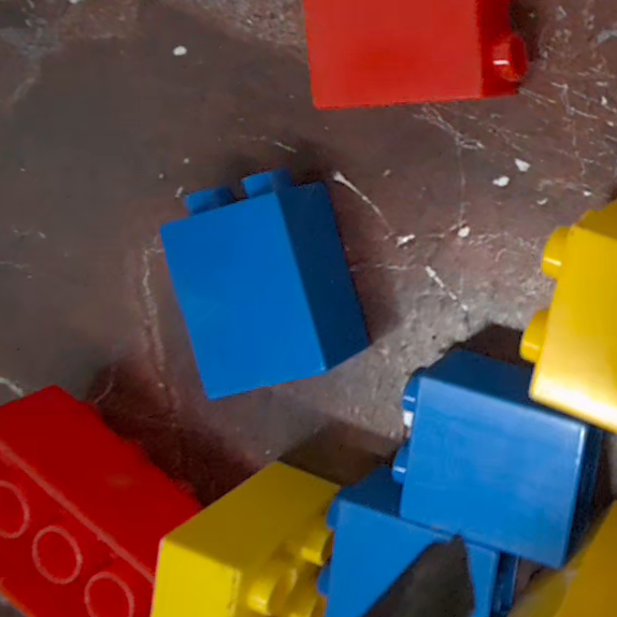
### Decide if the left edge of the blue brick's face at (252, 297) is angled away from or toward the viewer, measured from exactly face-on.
Away.

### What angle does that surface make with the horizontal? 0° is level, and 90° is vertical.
0 deg.

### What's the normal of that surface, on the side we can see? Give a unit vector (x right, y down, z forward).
(-0.61, 0.27, -0.75)

